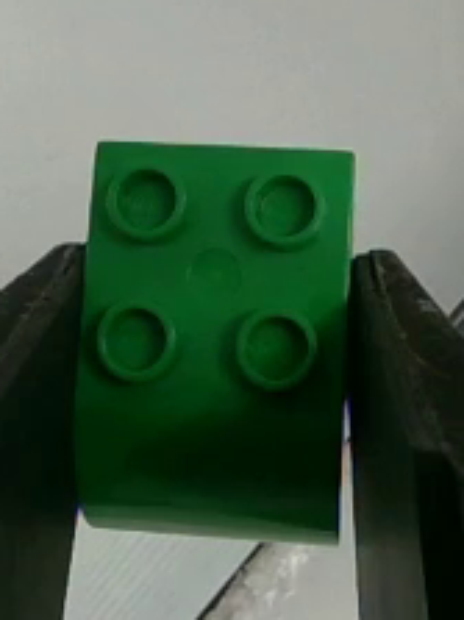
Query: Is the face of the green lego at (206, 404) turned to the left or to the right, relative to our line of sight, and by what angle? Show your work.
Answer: Normal (right, down, forward): (-0.07, -0.10, -0.99)
Result: 6 degrees left
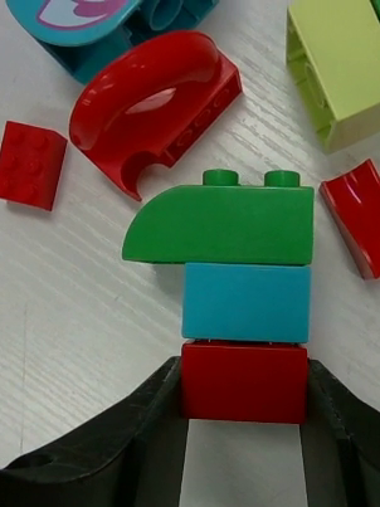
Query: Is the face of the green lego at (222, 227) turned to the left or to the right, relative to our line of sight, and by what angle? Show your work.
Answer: Normal (right, down, forward): (-0.16, -0.09, -0.98)
Result: 6 degrees left
